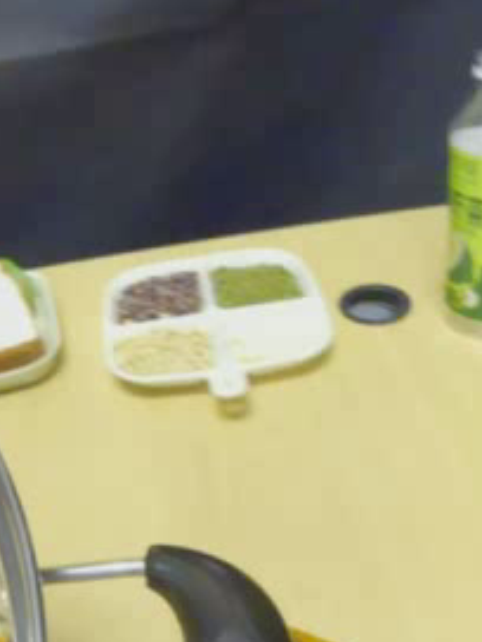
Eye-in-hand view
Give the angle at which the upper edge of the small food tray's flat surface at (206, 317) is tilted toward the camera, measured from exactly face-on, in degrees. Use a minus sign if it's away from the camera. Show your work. Normal (right, down, forward): [-0.11, -0.80, -0.59]
Result: -54
